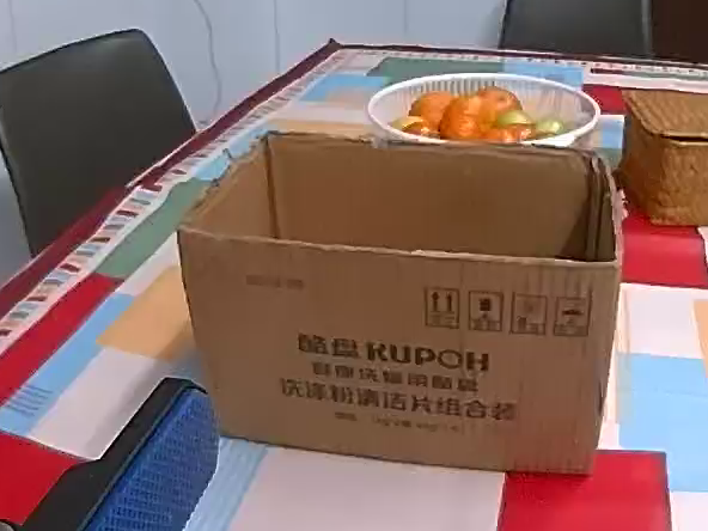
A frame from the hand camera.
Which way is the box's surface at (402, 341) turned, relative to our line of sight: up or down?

Down.

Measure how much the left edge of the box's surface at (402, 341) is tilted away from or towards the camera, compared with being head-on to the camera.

14° away.

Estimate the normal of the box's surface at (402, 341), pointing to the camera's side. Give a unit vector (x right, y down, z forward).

x=-0.25, y=0.53, z=-0.81

